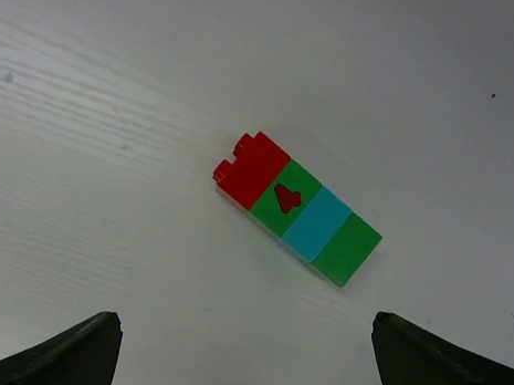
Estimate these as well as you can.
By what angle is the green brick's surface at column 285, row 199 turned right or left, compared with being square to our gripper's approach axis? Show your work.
Normal (right, down, forward): (0.10, -0.07, -0.99)
Fingers: (-0.01, -0.64, 0.76)
Result: 7 degrees right
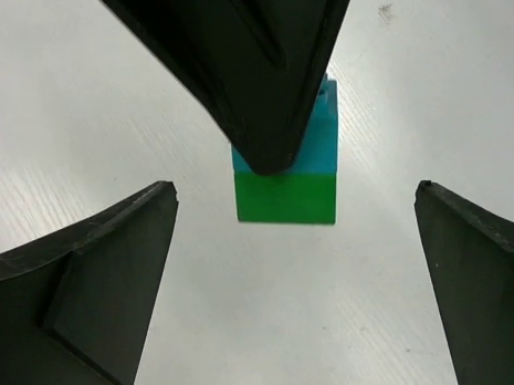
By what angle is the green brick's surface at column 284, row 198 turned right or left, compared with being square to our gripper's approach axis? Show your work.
Normal (right, down, forward): (-0.15, 0.54, -0.83)
Fingers: (0.06, -0.84, 0.54)
Result: 4 degrees left
